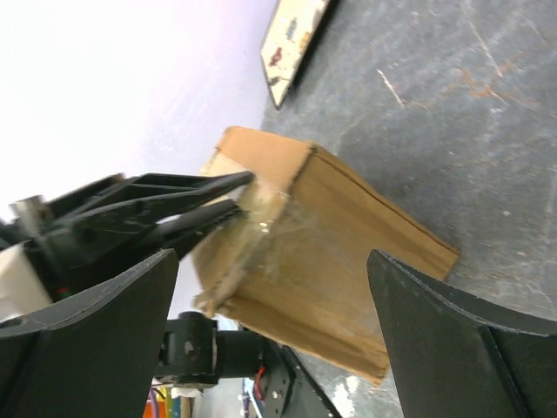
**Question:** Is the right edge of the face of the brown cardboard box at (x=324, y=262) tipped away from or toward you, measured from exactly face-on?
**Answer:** away

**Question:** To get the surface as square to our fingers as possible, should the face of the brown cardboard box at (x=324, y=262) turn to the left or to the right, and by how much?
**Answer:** turn it 22 degrees left

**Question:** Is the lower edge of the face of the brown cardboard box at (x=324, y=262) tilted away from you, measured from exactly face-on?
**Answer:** yes

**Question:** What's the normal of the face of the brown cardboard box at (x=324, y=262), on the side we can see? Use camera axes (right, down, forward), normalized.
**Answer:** (0.32, 0.24, -0.92)

